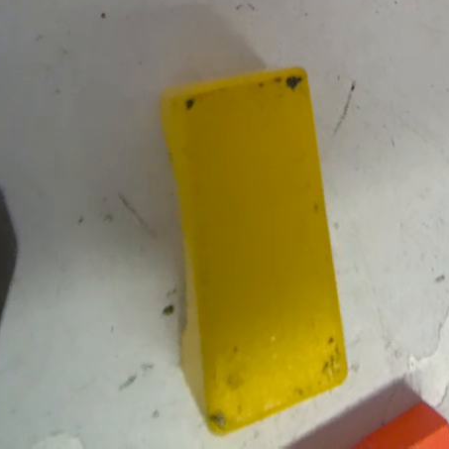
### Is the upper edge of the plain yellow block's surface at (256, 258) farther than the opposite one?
No.

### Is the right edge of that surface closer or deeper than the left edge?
Deeper.

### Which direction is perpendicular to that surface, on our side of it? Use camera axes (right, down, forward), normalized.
x=0.20, y=0.19, z=-0.96

